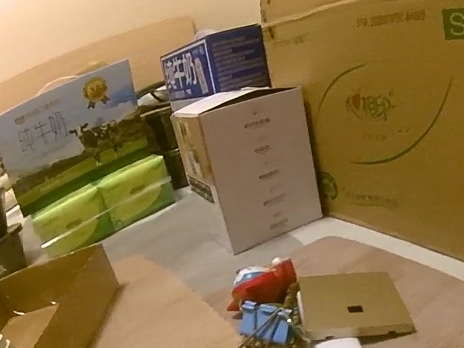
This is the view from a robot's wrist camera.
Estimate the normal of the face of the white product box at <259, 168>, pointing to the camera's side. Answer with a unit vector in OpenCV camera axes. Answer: x=0.35, y=0.14, z=-0.93
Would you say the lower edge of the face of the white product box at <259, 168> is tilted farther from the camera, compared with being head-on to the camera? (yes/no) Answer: Yes
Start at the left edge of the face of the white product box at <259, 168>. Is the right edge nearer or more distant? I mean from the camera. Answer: More distant
